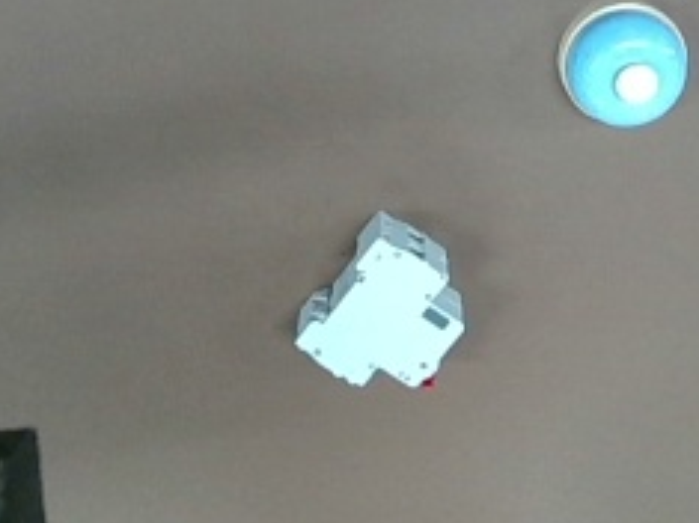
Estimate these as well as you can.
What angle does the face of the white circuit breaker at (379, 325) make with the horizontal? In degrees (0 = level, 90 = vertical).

1°

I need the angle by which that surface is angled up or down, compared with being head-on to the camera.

30° down

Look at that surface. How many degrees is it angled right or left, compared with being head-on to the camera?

1° left

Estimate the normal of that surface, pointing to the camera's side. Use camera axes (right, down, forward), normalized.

(-0.05, 0.45, -0.89)

